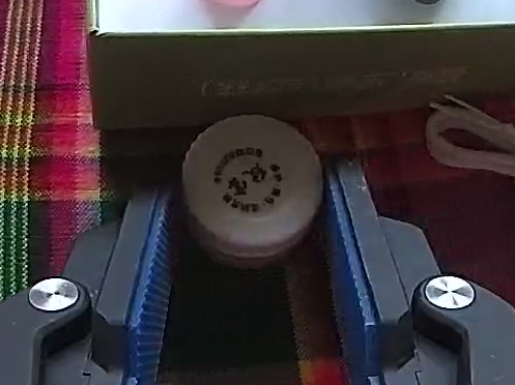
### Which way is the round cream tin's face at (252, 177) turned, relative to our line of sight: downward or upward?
upward

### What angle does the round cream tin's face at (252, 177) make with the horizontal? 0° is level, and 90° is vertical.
9°

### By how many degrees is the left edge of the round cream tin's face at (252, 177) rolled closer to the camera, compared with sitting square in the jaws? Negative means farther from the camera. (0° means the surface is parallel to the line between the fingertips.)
0

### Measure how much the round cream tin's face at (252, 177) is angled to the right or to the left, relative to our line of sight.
1° to the right

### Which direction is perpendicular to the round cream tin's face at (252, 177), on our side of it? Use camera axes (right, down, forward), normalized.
(0.03, -0.40, -0.92)

